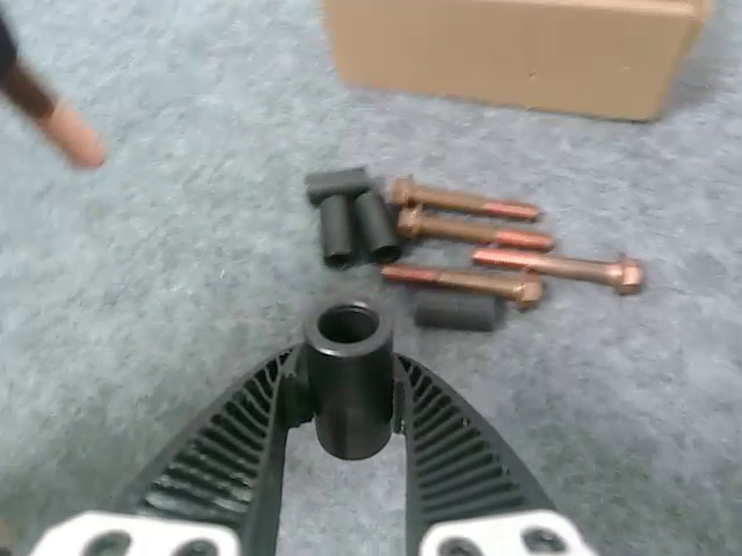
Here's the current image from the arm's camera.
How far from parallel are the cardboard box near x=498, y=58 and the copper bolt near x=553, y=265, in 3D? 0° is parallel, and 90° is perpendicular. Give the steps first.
Ends: right x=694, y=71; left x=323, y=48
Axis, left to right (right, down, forward): x=0.93, y=0.18, z=-0.31
Other ends: right x=643, y=279; left x=472, y=253
Other axis, left to right: x=0.94, y=0.17, z=-0.30
Result: 1°

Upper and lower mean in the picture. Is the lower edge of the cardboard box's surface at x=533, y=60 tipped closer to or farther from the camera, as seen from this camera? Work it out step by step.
Normal (right, down, forward): x=-0.31, y=0.85, z=-0.42
Result: farther from the camera

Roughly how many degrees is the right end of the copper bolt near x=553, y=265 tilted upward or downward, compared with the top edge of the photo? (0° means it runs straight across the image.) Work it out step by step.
Ends: right x=643, y=279; left x=472, y=253
Result: 9° downward

